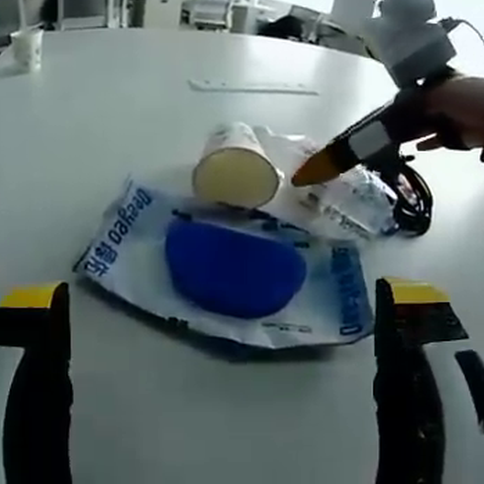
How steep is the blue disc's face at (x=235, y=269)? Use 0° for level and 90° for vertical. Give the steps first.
Normal (right, down, forward): (0.23, -0.66, -0.72)
Up: (0.22, -0.63, -0.74)
Result: 2 degrees
